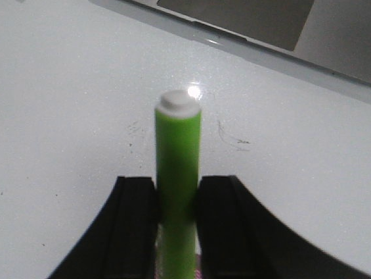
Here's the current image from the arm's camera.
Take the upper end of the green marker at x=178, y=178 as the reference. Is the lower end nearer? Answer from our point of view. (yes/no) No.
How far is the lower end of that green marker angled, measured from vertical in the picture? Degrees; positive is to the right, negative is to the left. 0
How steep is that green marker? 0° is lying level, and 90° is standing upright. 48 degrees.
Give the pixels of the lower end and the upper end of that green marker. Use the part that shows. x=177, y=278 and x=178, y=90
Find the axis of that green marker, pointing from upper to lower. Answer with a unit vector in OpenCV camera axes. x=-0.02, y=0.88, z=0.47
